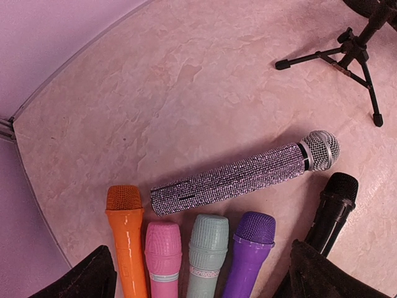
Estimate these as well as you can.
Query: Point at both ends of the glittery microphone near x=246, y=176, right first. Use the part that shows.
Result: x=338, y=142 and x=152, y=204
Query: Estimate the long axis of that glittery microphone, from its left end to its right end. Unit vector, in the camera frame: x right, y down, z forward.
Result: (0.95, -0.31, -0.08)
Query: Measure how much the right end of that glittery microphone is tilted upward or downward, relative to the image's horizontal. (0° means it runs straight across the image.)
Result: 19° up
